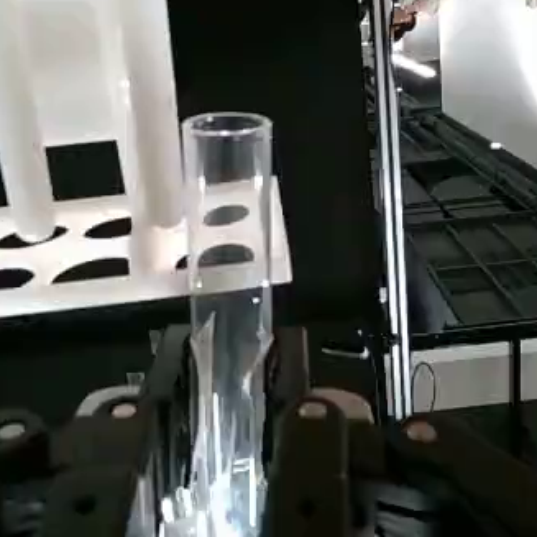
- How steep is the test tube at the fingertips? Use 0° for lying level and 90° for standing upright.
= 82°
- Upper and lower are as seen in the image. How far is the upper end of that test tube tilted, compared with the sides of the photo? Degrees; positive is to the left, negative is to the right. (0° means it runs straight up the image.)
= 0
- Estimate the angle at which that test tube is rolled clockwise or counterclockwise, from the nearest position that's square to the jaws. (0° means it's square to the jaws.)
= CW by 2°
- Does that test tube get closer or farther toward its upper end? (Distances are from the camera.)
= Closer
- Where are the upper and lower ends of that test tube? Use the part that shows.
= (230, 113) and (227, 535)
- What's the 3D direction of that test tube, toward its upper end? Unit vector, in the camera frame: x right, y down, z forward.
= (0.02, -0.93, -0.36)
